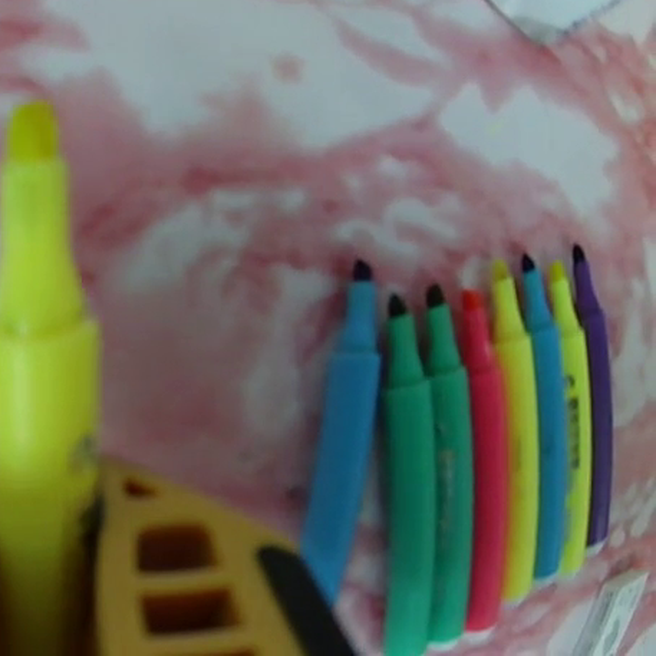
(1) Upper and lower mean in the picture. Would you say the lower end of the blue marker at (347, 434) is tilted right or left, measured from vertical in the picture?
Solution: Left.
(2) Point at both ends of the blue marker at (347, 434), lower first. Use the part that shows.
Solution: (311, 602) and (362, 260)
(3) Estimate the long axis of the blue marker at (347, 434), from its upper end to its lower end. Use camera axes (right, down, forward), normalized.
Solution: x=-0.06, y=0.99, z=-0.09
